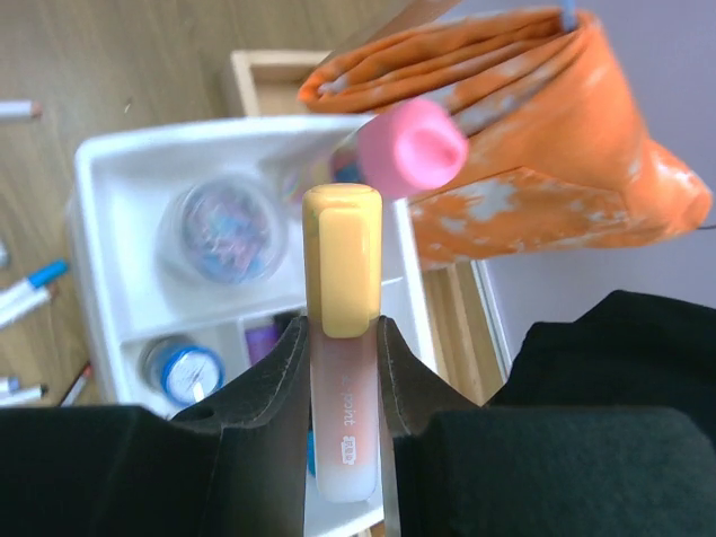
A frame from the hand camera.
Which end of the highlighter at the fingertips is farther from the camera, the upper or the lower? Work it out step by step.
Ends: lower (x=341, y=502); upper (x=344, y=184)
Axis, upper to lower (right, down, forward): (-0.02, 0.95, 0.30)
Result: Lower.
